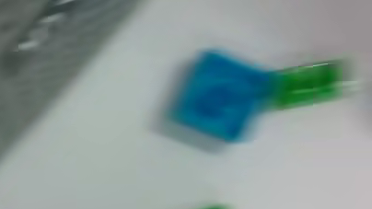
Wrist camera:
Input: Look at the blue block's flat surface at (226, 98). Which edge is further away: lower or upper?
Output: The upper edge
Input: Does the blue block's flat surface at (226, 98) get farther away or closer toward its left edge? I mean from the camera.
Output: Closer
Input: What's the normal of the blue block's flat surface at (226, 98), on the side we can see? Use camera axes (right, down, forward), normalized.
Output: (0.18, -0.20, -0.96)
